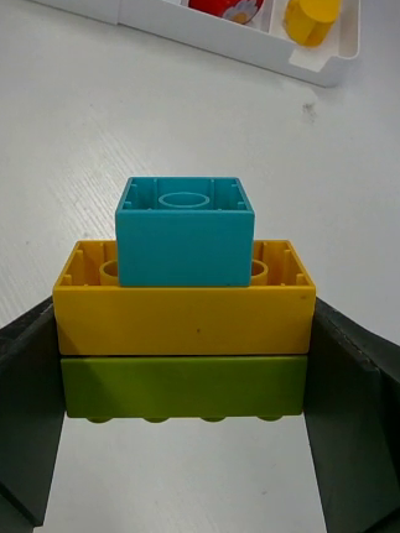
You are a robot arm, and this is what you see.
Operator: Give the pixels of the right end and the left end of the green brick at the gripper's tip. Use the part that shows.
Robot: (308, 387) and (60, 389)
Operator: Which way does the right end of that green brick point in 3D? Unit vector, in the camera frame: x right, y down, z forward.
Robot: x=1.00, y=0.00, z=0.06
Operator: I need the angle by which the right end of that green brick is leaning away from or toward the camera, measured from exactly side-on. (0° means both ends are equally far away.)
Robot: 2 degrees away from the camera
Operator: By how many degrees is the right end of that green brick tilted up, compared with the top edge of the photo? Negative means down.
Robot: 0
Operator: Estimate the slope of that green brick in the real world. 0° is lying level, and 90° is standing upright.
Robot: 10 degrees
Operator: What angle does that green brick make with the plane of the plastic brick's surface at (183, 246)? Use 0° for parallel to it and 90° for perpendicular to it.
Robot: 0 degrees
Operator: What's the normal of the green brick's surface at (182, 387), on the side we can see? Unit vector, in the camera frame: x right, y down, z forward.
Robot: x=0.05, y=0.45, z=-0.89
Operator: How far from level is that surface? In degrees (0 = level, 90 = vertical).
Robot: 48 degrees
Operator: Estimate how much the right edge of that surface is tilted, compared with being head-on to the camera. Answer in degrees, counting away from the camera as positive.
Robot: 2
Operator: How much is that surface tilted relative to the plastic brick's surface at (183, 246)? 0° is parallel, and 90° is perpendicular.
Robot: 1 degree
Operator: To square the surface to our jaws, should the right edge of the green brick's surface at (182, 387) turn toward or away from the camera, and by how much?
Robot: turn it 2 degrees toward the camera
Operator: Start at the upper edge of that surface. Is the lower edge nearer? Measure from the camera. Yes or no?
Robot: no
